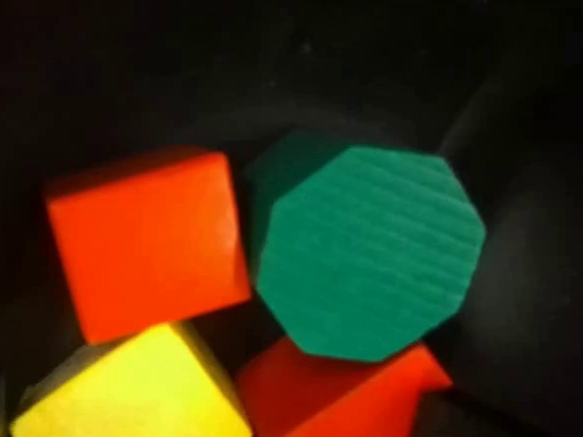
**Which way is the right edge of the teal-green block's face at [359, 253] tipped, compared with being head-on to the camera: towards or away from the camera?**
Away from the camera.

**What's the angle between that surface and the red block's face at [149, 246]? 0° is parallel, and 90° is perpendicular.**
8 degrees.

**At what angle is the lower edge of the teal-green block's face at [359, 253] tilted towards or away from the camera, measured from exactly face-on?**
20 degrees away from the camera.

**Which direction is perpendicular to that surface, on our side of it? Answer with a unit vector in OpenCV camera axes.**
(0.19, 0.28, -0.94)

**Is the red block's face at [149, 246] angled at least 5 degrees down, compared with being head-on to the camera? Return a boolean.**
True

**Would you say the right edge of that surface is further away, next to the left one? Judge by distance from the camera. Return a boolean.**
True

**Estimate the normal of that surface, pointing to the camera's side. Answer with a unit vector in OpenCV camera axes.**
(0.31, 0.21, -0.93)

